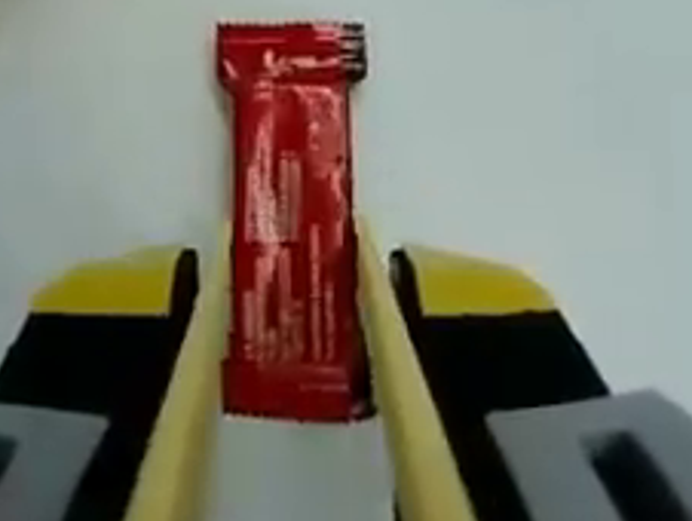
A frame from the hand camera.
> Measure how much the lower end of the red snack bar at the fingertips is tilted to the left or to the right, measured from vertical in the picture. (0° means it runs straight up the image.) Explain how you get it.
Ends: lower (302,422); upper (294,22)
Result: right by 1 degree
